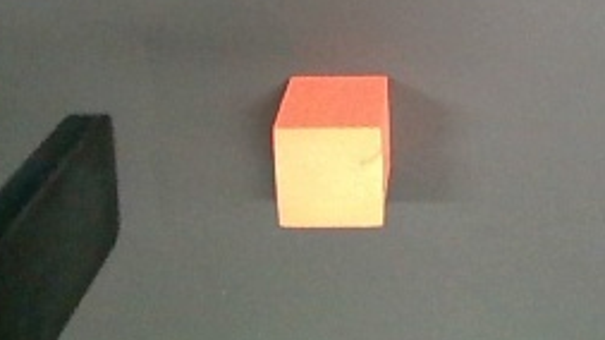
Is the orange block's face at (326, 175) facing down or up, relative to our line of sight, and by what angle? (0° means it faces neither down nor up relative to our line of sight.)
down by 31°

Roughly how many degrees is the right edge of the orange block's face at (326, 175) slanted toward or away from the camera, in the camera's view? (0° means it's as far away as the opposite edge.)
toward by 6°

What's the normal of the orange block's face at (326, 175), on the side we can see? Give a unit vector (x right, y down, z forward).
[-0.12, 0.51, -0.85]

